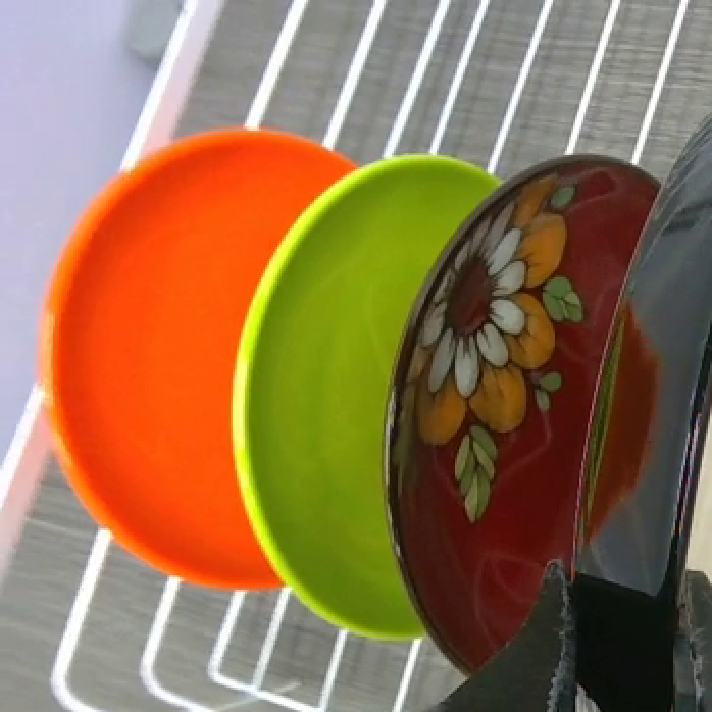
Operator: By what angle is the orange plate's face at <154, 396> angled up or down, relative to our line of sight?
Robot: 3° down
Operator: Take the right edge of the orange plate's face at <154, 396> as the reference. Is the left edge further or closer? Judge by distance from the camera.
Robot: closer
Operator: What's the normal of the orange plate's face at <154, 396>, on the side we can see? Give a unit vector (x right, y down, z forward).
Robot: x=0.68, y=0.03, z=-0.73
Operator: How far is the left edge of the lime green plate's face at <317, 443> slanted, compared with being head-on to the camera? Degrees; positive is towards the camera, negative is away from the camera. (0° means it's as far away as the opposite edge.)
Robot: 42
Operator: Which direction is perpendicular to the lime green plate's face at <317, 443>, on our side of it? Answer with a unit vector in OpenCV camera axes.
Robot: x=0.70, y=0.02, z=-0.71
